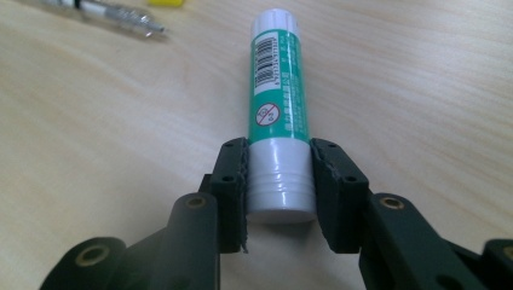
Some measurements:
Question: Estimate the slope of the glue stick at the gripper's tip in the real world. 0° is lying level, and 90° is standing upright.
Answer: 2 degrees

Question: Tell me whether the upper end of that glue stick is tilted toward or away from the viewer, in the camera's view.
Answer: Away

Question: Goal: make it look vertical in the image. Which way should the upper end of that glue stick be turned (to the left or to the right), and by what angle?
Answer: Turn it 1 degree right

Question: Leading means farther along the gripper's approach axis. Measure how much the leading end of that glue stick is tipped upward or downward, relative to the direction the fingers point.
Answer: 47 degrees up

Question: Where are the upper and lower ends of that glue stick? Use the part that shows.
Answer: <277, 8> and <280, 222>

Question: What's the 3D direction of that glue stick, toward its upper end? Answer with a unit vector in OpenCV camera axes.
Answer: x=0.03, y=-0.91, z=0.42

